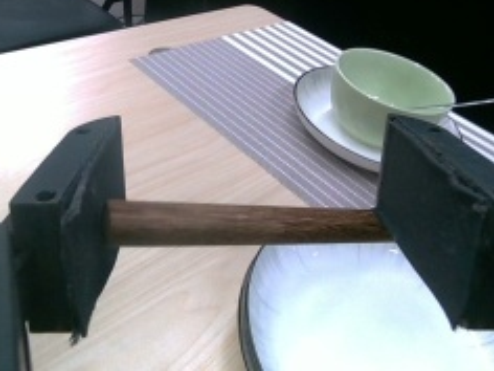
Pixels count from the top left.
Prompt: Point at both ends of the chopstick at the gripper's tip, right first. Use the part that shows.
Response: 391,229 and 107,224

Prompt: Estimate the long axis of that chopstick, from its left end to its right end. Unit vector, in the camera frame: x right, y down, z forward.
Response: x=0.94, y=0.03, z=0.33

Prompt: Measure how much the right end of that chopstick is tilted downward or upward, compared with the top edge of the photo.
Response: 1 degree down

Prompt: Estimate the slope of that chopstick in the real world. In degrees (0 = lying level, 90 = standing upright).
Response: 2 degrees

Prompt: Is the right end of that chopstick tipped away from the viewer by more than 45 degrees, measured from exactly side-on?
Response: no

